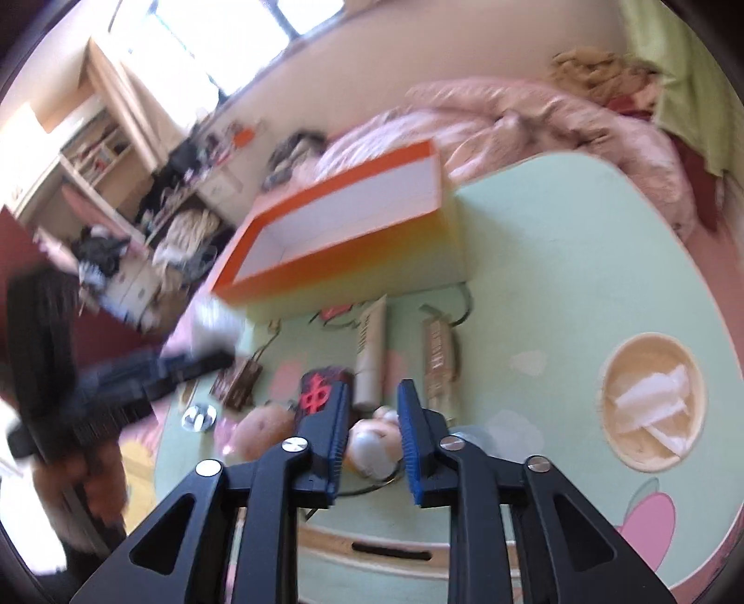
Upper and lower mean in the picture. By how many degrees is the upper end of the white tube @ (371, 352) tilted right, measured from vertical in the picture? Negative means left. 4
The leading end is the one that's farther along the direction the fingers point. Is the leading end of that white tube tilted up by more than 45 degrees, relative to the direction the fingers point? Nope.
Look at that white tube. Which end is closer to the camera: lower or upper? The lower end.
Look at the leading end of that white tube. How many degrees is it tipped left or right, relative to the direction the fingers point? Right by 4 degrees.
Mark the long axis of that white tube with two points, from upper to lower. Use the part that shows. (375, 295) and (367, 409)
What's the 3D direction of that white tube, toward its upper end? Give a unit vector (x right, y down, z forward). x=0.06, y=-0.75, z=0.66
